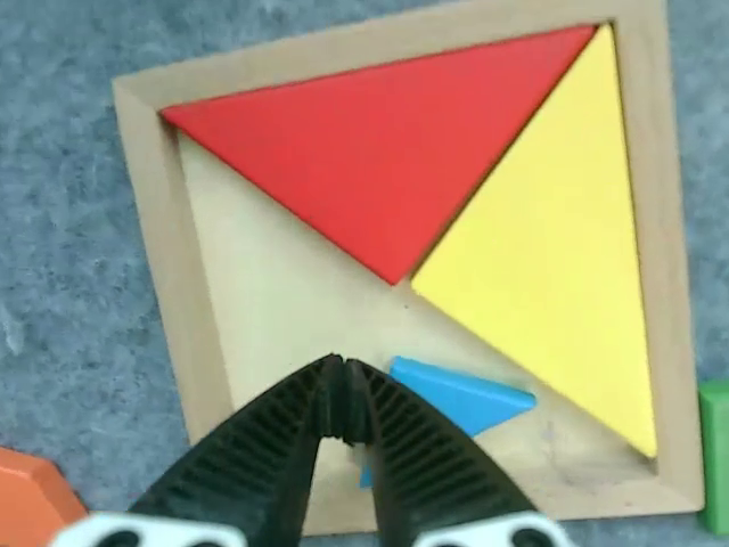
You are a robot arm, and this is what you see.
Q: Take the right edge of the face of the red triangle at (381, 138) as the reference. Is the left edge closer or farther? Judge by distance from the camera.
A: Farther.
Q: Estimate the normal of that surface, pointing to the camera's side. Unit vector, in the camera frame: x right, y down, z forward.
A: x=-0.18, y=0.13, z=-0.98
